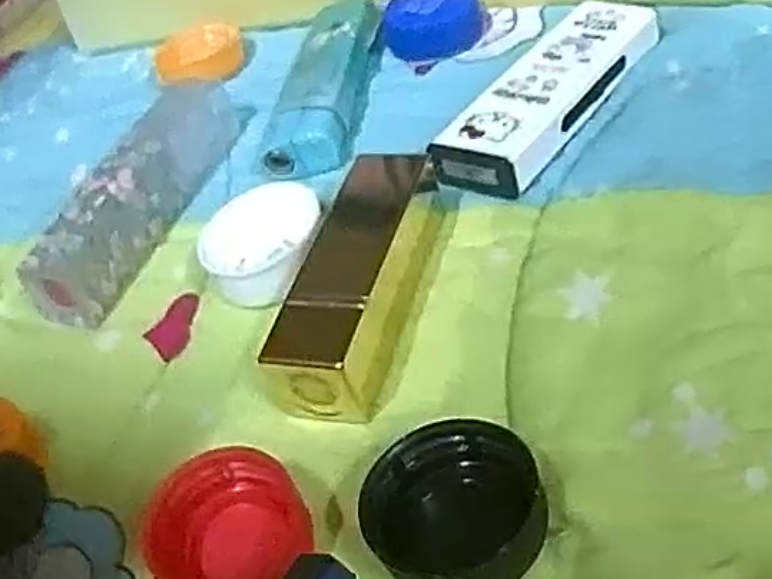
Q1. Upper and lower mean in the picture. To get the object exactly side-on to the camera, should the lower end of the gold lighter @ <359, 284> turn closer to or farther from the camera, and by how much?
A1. Turn it 37° farther from the camera.

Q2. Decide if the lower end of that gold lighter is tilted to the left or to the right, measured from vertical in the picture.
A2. To the left.

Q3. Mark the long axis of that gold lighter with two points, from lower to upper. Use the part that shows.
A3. <306, 417> and <416, 152>

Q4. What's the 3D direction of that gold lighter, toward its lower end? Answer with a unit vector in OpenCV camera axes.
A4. [-0.30, 0.75, -0.59]

